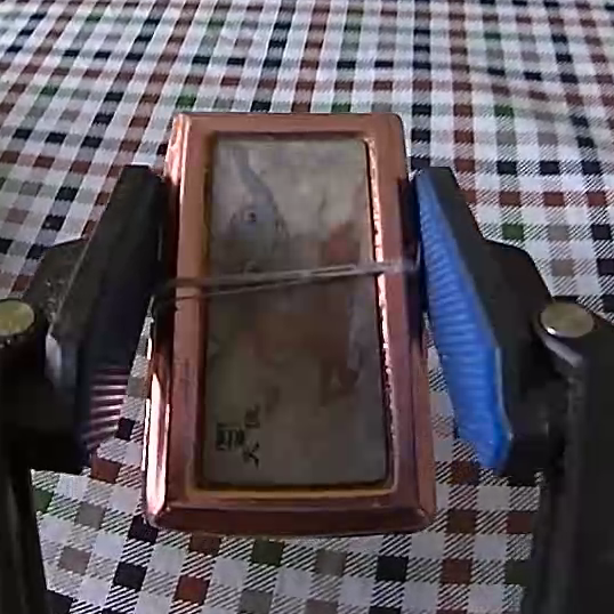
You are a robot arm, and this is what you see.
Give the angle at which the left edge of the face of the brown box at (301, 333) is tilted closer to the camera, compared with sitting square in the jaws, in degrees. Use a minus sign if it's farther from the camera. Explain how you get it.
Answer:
Normal (right, down, forward): x=0.03, y=-0.31, z=-0.95
Line between the fingertips: x=1.00, y=-0.01, z=0.04
Result: 0
